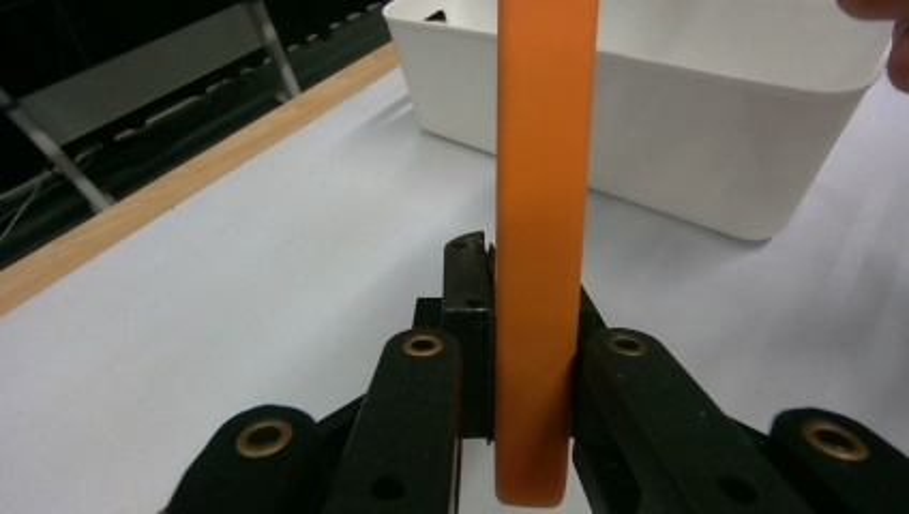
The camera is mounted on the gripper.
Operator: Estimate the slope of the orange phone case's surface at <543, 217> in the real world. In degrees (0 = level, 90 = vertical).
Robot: 56°
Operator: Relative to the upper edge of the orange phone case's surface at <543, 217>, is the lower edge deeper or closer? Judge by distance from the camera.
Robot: Deeper
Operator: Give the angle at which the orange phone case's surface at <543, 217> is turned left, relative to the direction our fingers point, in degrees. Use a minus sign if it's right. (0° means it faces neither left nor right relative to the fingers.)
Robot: 5
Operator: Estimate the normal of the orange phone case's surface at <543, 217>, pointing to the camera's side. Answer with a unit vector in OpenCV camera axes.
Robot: (-0.09, 0.23, -0.97)
